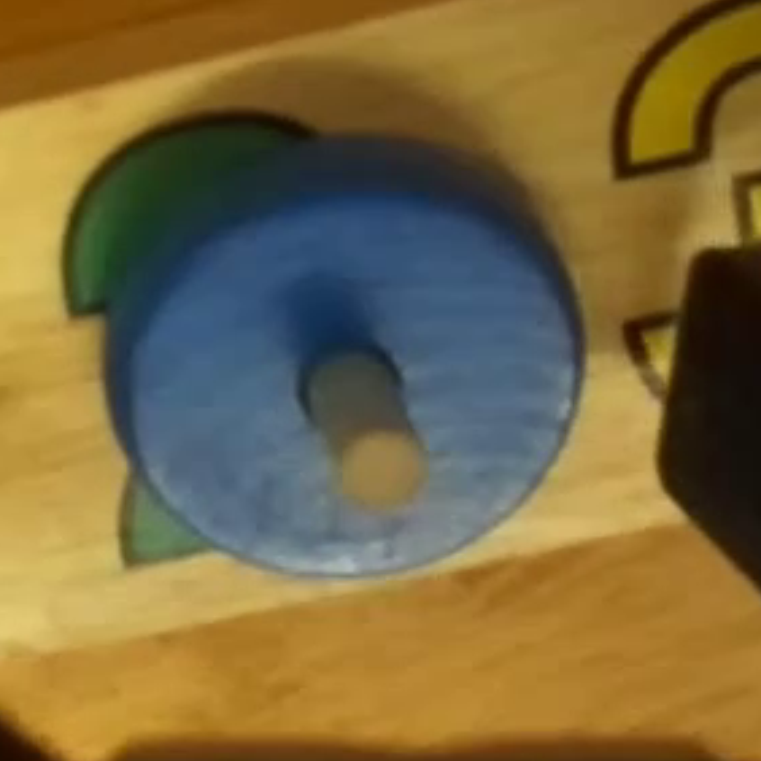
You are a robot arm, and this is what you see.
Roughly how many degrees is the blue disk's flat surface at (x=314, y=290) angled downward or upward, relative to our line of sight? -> Down by 28 deg.
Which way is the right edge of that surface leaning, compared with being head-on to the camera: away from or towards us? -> Away.
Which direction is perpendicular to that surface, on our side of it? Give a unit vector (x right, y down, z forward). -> x=0.22, y=0.50, z=-0.84
